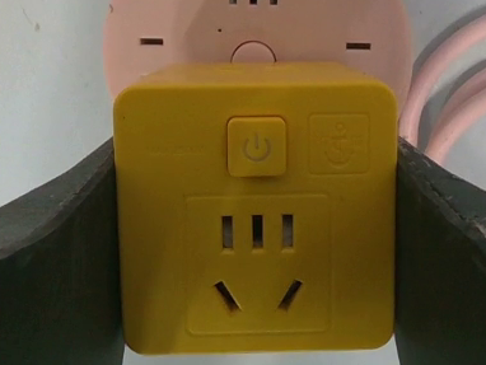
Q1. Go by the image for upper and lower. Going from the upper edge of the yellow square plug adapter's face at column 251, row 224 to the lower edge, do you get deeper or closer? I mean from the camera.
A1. Deeper

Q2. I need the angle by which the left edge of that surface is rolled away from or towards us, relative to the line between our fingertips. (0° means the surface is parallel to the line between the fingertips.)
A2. 1° towards us

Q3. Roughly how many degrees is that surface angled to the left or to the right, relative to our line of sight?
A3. 0°

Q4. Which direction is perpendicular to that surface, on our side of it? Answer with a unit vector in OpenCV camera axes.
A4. (-0.01, 0.16, -0.99)

